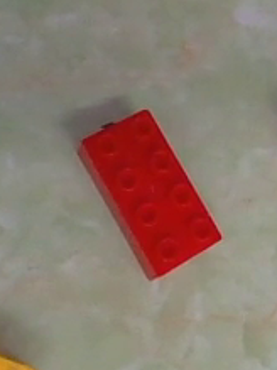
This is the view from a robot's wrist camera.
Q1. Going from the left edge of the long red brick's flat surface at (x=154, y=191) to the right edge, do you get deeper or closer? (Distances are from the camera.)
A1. deeper

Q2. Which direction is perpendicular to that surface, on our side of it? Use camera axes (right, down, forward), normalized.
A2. (0.14, -0.16, -0.98)

